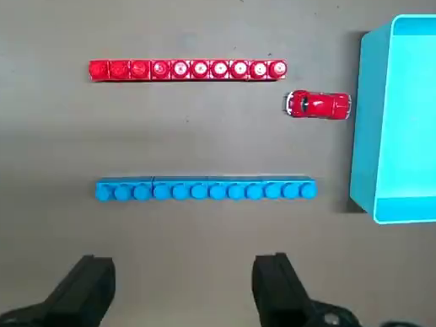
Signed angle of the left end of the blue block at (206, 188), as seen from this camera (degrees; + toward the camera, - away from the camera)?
5

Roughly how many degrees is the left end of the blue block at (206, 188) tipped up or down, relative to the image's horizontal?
0°

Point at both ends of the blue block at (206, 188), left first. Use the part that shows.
(95, 189) and (316, 187)

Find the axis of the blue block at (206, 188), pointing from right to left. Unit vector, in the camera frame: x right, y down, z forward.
(-0.99, 0.00, -0.11)

